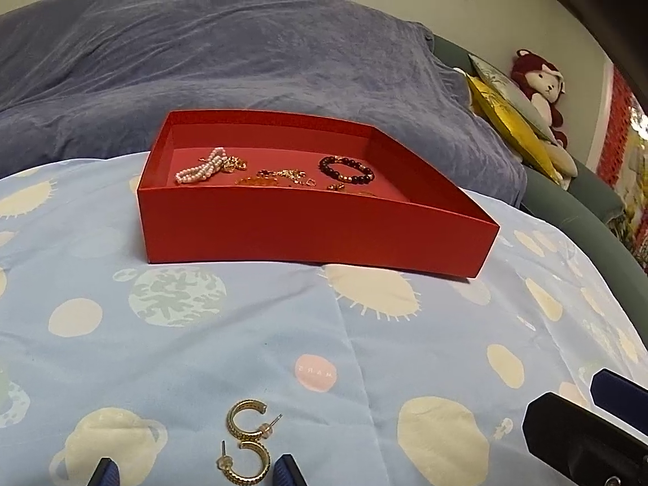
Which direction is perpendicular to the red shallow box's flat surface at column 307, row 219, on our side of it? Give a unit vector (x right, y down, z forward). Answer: x=0.26, y=0.54, z=-0.80
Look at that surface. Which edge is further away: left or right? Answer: The right edge
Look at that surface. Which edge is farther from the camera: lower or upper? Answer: The lower edge
